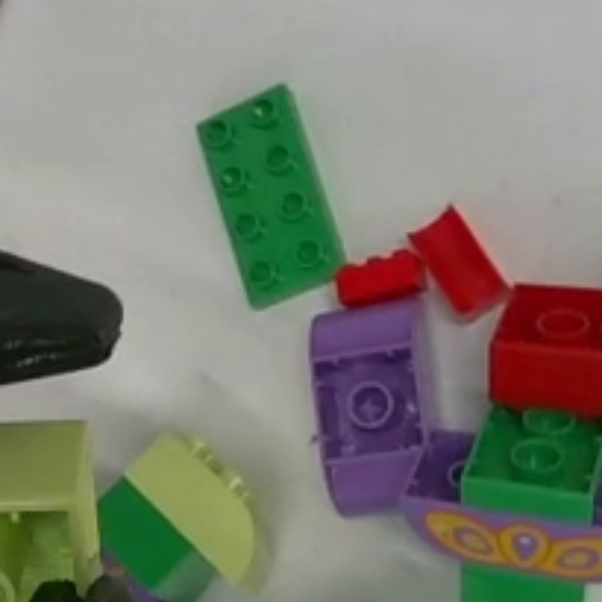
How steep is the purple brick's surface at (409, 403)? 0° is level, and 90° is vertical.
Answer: 3 degrees
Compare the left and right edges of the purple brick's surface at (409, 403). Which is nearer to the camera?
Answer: Right
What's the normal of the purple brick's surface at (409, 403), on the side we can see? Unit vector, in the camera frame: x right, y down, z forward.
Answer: [-0.35, -0.14, -0.92]
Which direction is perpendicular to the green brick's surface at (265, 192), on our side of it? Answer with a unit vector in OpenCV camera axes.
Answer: [-0.30, -0.15, -0.94]
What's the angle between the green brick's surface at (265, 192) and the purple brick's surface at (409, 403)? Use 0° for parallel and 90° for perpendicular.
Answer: 3 degrees
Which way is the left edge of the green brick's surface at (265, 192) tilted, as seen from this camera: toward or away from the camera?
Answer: Away
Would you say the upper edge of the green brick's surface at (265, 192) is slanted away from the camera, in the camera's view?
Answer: Yep
